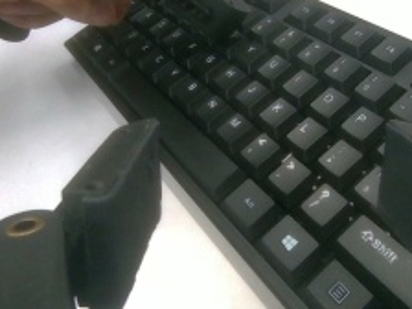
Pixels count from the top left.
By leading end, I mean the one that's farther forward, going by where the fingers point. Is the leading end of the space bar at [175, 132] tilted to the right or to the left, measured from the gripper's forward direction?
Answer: to the left
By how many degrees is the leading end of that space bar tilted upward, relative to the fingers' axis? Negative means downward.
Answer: 19
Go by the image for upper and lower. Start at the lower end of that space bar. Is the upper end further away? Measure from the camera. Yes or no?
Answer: yes
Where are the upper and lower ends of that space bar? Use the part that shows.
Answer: [117, 70] and [231, 191]
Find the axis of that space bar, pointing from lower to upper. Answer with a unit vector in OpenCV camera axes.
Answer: x=-0.53, y=-0.55, z=0.64
